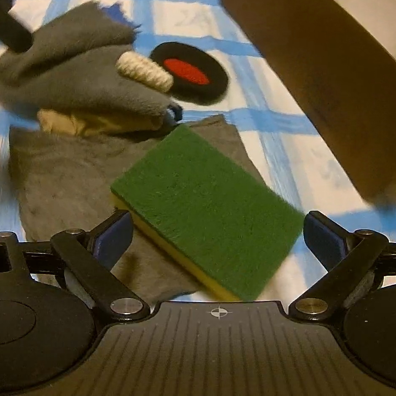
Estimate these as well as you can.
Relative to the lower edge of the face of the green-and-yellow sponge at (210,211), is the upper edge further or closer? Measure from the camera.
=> further
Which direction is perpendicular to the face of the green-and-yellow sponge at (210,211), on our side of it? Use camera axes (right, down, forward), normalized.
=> [0.14, -0.39, -0.91]
